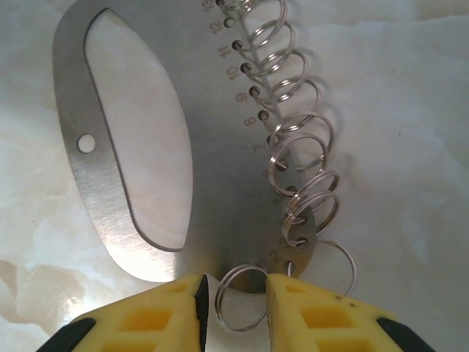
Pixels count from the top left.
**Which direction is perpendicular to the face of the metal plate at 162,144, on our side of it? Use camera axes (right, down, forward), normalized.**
(-0.10, -0.11, -0.99)

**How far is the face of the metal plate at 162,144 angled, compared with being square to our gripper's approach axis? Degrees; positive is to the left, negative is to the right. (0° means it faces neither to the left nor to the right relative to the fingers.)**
7

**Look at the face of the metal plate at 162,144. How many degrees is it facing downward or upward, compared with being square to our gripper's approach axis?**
32 degrees up

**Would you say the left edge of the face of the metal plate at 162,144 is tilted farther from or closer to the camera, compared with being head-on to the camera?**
farther

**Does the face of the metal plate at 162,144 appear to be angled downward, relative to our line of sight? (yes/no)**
no

